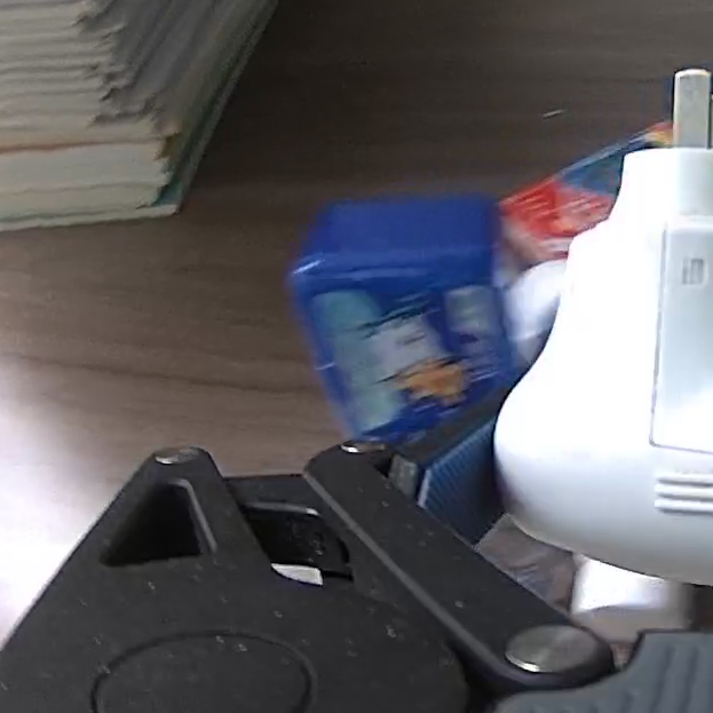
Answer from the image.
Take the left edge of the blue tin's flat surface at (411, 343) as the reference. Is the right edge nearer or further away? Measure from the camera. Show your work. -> Normal (right, down, forward): (-0.15, 0.72, -0.68)
Result: nearer
